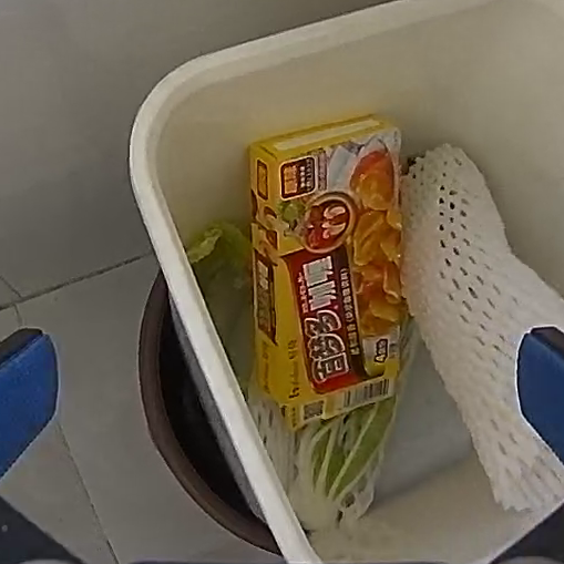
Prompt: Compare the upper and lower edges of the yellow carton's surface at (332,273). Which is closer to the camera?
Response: Upper.

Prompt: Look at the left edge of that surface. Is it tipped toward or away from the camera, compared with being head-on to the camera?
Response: Toward.

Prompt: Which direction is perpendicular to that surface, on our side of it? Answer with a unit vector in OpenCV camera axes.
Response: [0.35, 0.43, -0.83]

